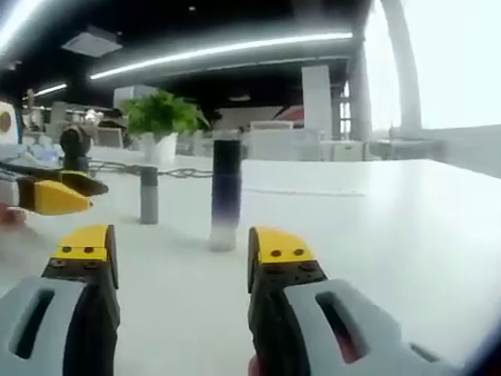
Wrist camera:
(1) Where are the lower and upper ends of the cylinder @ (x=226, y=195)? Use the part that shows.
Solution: (x=223, y=250) and (x=227, y=139)
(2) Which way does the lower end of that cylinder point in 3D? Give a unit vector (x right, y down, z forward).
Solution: x=-0.03, y=0.98, z=0.19
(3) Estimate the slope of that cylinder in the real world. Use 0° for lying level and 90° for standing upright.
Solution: 88°
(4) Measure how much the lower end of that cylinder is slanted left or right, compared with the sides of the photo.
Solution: left by 2°
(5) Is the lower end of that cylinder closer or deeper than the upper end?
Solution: deeper
